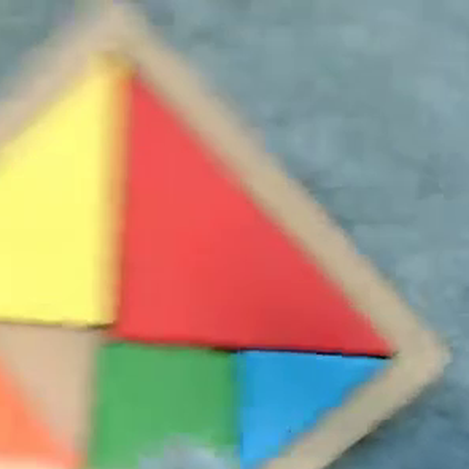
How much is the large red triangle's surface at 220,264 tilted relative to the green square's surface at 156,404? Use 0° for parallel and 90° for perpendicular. 1 degree
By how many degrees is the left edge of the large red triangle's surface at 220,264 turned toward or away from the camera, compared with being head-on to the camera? toward by 12 degrees
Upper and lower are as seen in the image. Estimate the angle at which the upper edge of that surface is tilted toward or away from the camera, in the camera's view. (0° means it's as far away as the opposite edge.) away by 6 degrees
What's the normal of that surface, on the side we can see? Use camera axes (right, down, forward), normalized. [0.23, -0.14, -0.96]
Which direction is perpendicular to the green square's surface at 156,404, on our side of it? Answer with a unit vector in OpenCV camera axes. [0.22, -0.13, -0.97]
